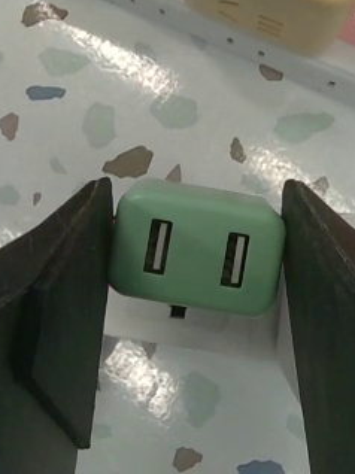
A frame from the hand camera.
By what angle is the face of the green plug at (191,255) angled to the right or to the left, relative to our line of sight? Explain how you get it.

Normal (right, down, forward): (-0.07, 0.17, -0.98)
Result: 3 degrees to the left

